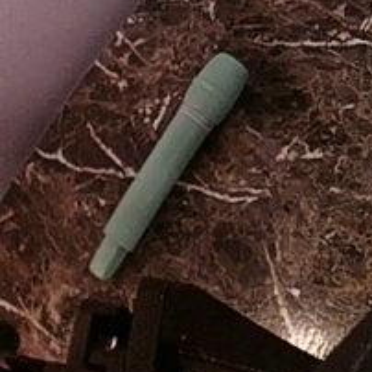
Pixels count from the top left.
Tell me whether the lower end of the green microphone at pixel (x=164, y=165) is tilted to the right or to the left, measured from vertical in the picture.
Left.
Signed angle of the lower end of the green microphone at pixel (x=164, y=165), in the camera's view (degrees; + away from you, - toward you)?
-5
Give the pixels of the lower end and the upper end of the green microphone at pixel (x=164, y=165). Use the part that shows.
(x=96, y=277) and (x=237, y=59)
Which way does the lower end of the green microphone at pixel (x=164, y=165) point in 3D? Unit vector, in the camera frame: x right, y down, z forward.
x=-0.56, y=0.83, z=-0.08
